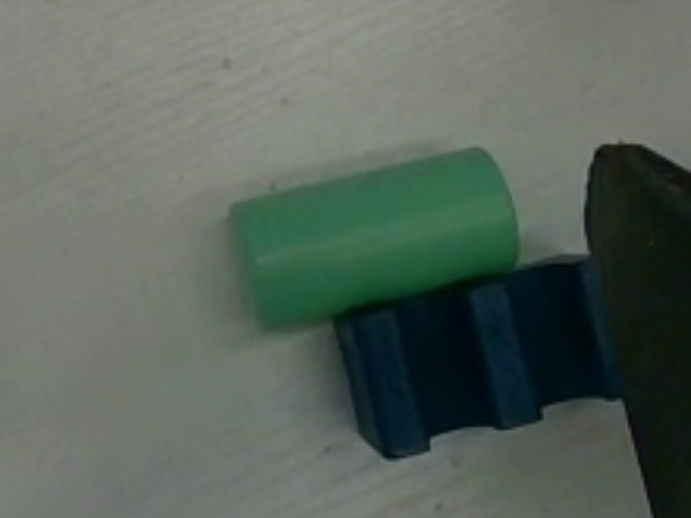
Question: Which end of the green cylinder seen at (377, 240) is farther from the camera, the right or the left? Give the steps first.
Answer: Ends: right (512, 204); left (242, 275)
Axis, left to right (right, down, forward): (0.96, -0.25, 0.15)
Result: The right end

